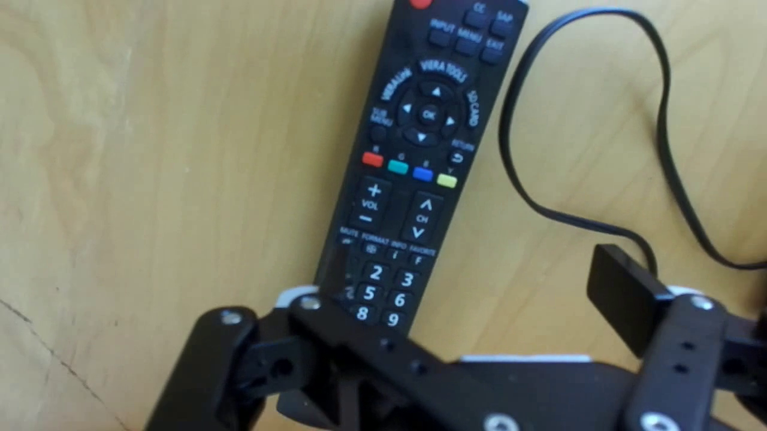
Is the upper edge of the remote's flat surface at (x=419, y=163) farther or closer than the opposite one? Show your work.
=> Normal (right, down, forward): (0.08, 0.31, -0.95)
Result: closer
